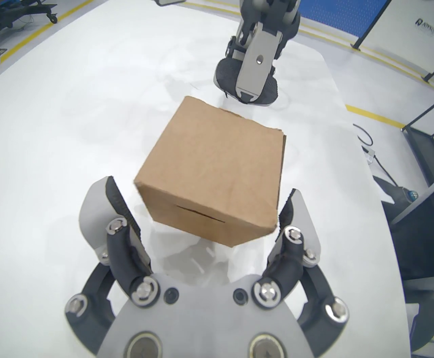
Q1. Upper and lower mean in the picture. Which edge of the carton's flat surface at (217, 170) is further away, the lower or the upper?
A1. upper

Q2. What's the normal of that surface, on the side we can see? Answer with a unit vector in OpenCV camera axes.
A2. (0.22, -0.44, -0.87)

